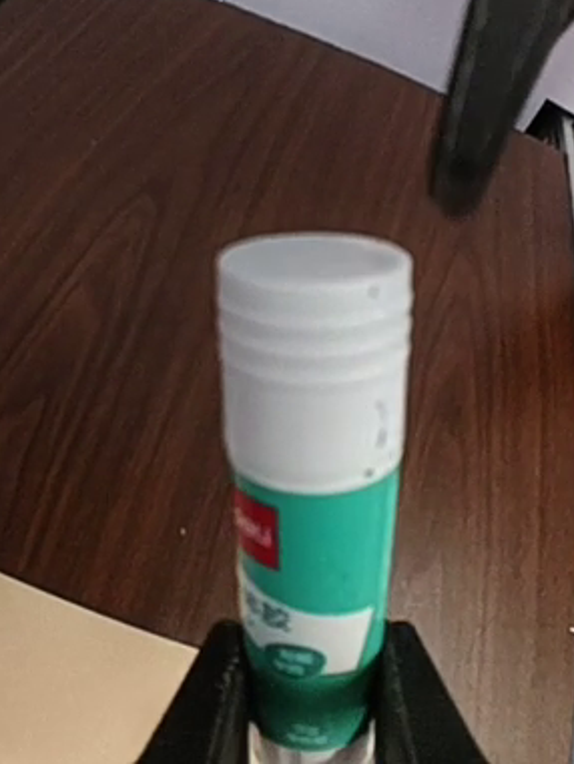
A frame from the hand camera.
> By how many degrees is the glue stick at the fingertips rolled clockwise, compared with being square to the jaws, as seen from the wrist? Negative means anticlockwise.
1
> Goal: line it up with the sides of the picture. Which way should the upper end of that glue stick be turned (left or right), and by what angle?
Turn it left by 1°
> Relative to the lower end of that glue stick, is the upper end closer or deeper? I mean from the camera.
Closer
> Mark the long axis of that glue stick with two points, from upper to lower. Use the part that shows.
(315, 235) and (305, 763)
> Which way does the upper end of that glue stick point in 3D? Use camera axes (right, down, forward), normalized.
[0.00, -0.91, -0.42]
